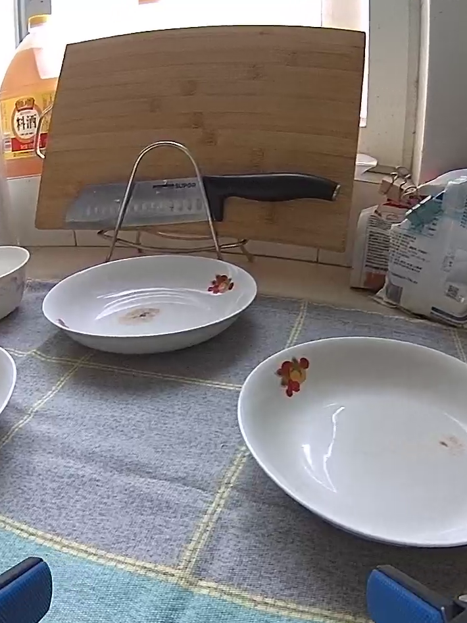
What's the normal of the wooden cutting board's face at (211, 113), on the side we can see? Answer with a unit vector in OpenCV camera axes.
(-0.25, 0.03, -0.97)
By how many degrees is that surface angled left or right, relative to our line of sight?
18 degrees left
